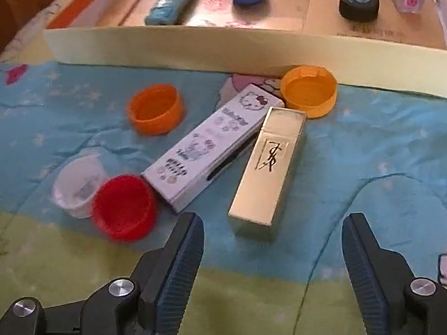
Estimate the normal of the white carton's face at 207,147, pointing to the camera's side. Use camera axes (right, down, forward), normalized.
x=-0.19, y=-0.57, z=-0.80
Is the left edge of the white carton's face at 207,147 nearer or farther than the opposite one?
Farther.
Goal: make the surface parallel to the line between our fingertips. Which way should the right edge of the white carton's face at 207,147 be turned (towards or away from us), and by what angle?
Turn it 5° away from us.
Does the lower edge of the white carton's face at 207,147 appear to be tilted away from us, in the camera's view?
No.
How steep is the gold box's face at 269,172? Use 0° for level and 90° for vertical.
1°.
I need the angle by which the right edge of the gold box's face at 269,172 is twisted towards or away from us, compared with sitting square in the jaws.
4° towards us.
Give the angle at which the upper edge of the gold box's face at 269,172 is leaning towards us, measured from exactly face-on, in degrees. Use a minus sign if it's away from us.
-34
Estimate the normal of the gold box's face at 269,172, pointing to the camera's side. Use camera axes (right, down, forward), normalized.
x=-0.18, y=-0.57, z=-0.80
